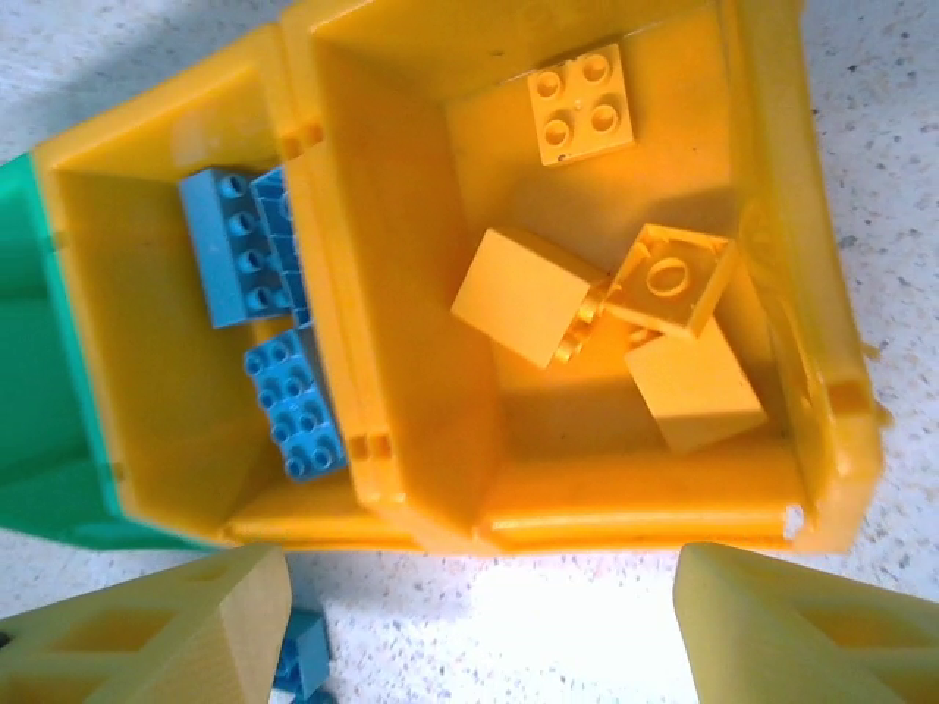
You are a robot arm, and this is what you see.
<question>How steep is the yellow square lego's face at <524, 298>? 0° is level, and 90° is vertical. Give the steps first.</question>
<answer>Normal (right, down, forward): [-0.43, 0.15, -0.89]
Up: [-0.39, 0.18, -0.90]
Result: 3 deg.</answer>
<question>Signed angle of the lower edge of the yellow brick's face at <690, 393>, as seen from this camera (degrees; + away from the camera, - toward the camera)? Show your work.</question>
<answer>Normal (right, down, forward): [-0.40, 0.15, -0.90]
Result: 13</answer>
